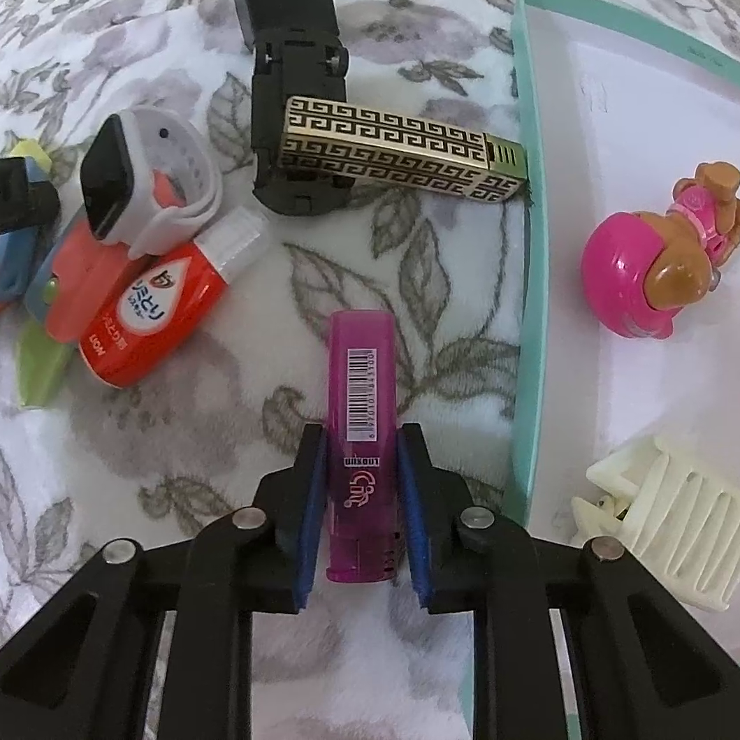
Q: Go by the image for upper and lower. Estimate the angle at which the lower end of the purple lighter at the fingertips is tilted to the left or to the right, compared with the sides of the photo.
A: 1° to the right.
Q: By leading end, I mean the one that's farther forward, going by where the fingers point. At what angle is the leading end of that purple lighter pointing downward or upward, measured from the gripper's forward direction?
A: 54° upward.
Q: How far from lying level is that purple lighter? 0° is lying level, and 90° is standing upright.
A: 7°.
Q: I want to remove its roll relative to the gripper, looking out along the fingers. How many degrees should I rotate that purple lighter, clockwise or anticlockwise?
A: Turn it 1° clockwise.
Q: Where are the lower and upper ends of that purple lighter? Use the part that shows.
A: (362, 582) and (359, 310)
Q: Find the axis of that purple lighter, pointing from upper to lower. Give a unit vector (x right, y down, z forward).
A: x=0.02, y=0.96, z=-0.27
